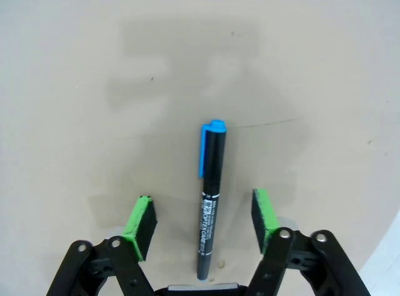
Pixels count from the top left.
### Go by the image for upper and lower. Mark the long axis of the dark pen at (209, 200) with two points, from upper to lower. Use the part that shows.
(215, 120) and (202, 280)

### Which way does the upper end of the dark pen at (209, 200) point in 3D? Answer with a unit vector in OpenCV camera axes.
(0.04, -0.93, -0.36)

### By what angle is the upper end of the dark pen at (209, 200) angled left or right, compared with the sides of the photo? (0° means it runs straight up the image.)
5° right

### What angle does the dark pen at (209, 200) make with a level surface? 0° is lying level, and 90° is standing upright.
0°

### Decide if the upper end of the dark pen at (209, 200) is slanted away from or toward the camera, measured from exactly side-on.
toward

